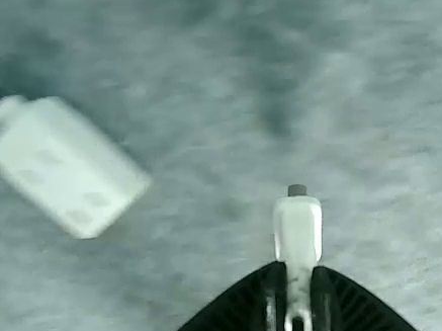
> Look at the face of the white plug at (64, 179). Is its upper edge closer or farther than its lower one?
closer
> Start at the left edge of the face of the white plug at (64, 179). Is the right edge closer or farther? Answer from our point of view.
closer
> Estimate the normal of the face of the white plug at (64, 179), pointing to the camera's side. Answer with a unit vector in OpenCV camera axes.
[-0.27, 0.36, -0.89]
